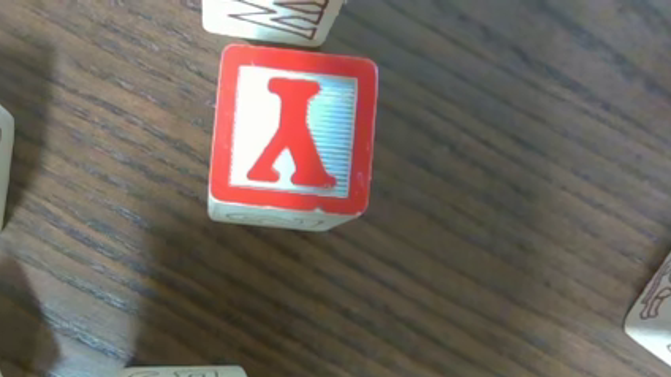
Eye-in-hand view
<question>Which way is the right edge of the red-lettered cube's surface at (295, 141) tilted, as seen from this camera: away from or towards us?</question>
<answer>away from us</answer>
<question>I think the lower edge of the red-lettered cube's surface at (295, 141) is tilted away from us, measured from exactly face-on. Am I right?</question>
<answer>no</answer>
